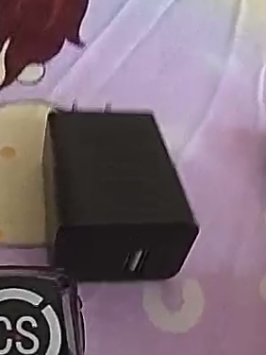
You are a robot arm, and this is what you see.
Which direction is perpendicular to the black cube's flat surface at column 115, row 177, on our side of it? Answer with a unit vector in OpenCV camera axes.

x=0.19, y=-0.69, z=-0.70

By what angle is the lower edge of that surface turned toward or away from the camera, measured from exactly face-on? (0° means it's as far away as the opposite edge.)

toward by 44 deg

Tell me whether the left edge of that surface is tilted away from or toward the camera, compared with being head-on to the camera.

toward

